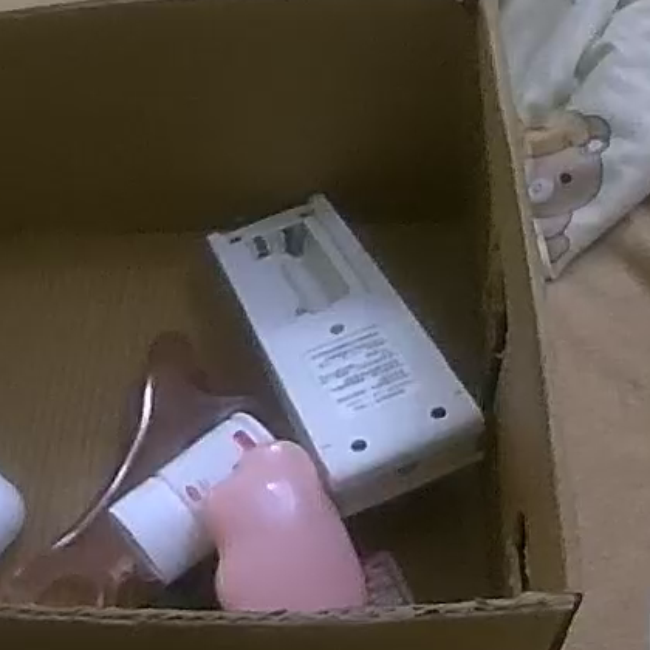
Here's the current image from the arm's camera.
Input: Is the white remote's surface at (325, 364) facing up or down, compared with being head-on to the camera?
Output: up
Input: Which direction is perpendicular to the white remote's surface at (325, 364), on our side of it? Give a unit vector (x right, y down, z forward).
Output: [-0.15, -0.75, -0.65]
